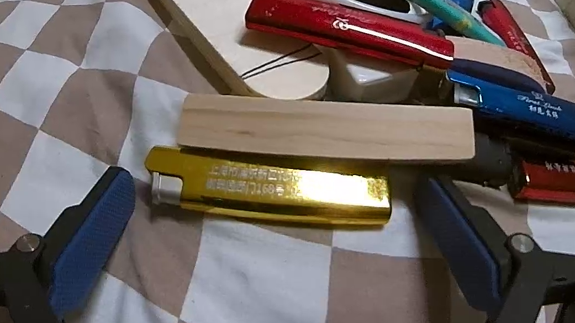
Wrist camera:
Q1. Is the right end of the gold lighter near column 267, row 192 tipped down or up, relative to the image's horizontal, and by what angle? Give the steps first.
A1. Ends: right column 391, row 203; left column 143, row 169
Result: down by 8°

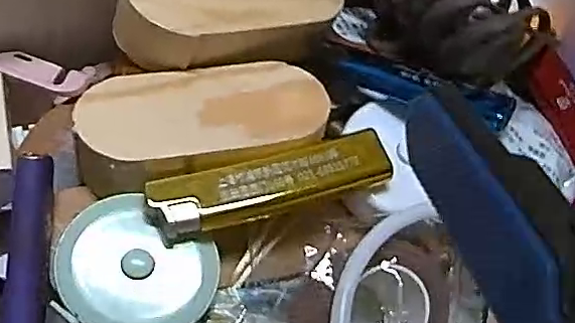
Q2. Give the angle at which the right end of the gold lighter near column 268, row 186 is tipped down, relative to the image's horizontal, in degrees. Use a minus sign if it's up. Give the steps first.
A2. Ends: right column 386, row 150; left column 148, row 216
Result: -16

